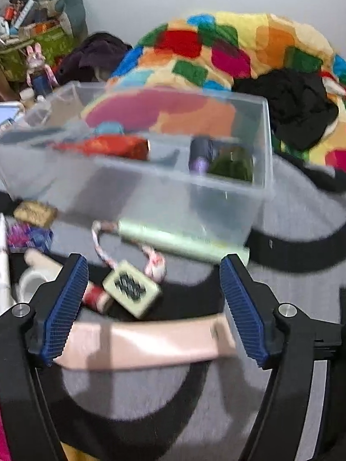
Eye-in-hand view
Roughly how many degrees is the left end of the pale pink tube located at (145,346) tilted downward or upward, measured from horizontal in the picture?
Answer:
3 deg down
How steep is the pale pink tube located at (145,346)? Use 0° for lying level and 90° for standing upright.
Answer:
0 deg
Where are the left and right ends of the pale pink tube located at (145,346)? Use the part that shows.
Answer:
(56,344) and (234,336)
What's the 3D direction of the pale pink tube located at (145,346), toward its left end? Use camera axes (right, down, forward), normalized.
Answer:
[-0.99, 0.07, -0.08]
